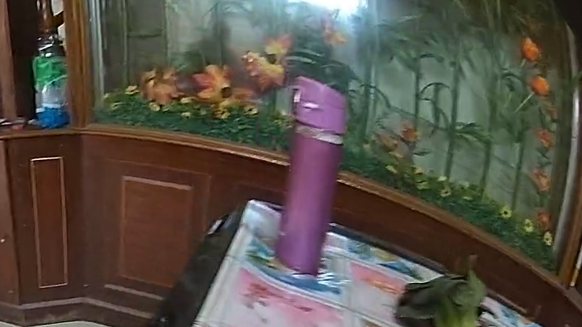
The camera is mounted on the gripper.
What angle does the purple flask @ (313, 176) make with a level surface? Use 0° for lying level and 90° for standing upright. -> 85 degrees.
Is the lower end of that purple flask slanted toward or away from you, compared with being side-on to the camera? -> Away.
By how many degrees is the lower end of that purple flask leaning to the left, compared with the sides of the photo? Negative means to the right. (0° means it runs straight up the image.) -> 8
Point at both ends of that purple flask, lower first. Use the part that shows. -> (295, 270) and (321, 81)
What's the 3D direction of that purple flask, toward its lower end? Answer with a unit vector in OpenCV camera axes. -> [-0.18, 0.97, 0.18]
